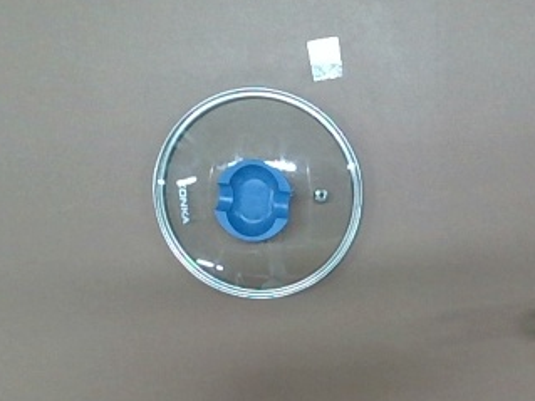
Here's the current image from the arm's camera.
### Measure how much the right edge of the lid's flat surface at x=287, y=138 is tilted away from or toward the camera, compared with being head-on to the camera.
3 degrees toward

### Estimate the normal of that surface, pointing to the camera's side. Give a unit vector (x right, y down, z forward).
(-0.09, 0.10, -0.99)

